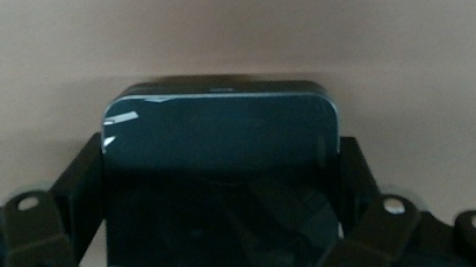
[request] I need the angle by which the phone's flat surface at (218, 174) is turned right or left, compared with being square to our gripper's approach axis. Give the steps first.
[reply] Normal (right, down, forward): x=0.01, y=0.36, z=-0.93
Fingers: x=0.03, y=-0.41, z=0.91
Result: Right by 2 degrees.
